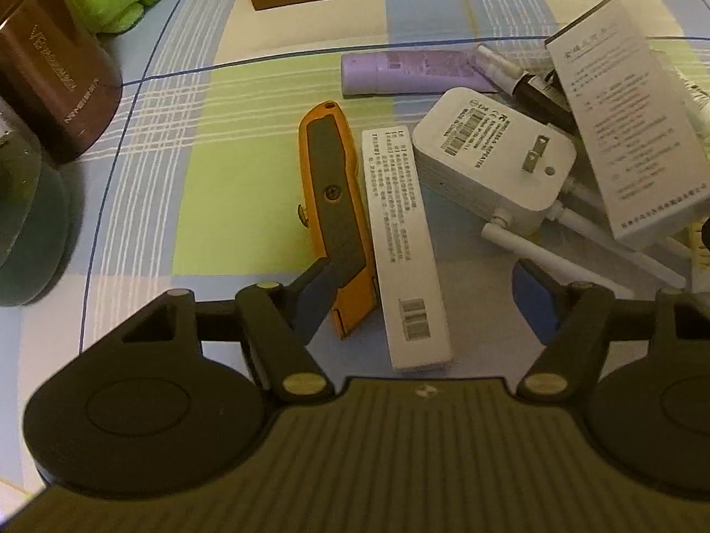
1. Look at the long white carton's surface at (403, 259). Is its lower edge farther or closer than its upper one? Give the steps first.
Normal (right, down, forward): x=-0.13, y=-0.32, z=-0.94
Result: closer
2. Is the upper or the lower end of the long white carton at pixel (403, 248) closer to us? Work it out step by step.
Ends: upper (386, 127); lower (422, 369)
Axis, lower to upper (right, down, forward): x=-0.08, y=-0.94, z=0.34
Result: lower
